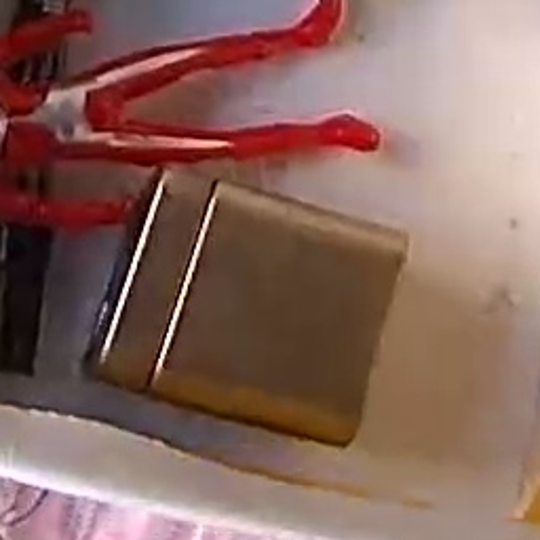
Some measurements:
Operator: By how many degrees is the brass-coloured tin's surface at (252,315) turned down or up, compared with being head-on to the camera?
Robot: 2 deg up
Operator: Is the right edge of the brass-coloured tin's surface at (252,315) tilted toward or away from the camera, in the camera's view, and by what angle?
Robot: 11 deg away
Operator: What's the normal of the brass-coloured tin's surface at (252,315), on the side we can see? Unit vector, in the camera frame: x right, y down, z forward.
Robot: x=0.21, y=-0.06, z=-0.98
